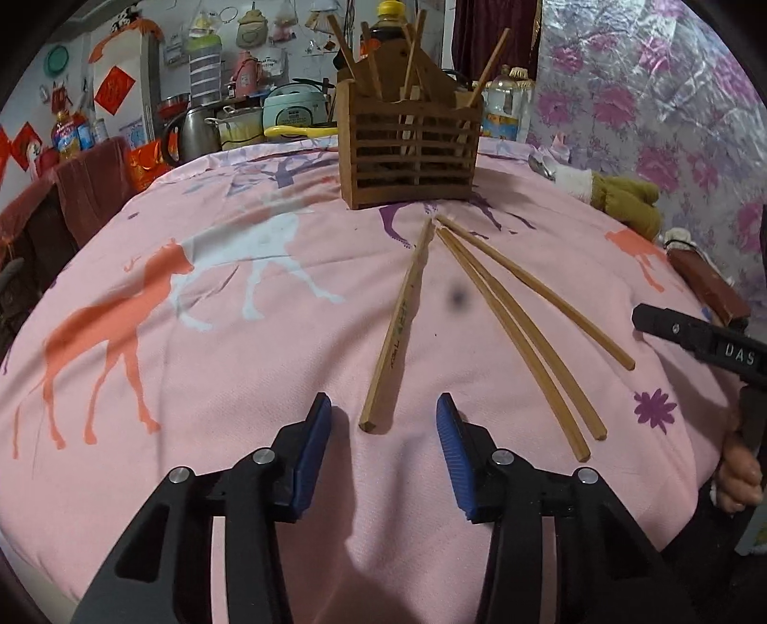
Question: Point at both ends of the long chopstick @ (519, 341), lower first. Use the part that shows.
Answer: (586, 460) and (438, 229)

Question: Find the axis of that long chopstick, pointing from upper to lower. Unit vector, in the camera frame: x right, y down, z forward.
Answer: x=0.21, y=0.66, z=-0.72

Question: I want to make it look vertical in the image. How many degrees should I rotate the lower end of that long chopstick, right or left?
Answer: Turn it 33° left

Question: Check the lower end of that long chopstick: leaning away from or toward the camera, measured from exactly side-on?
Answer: Toward

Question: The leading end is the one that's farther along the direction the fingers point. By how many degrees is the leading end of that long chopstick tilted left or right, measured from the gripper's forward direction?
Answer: 14° left

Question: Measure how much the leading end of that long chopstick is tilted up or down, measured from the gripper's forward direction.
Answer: 30° up

